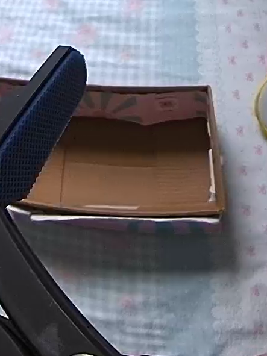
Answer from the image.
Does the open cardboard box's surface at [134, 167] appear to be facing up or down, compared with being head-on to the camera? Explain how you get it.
Normal (right, down, forward): (-0.22, -0.18, -0.96)
Result: Up
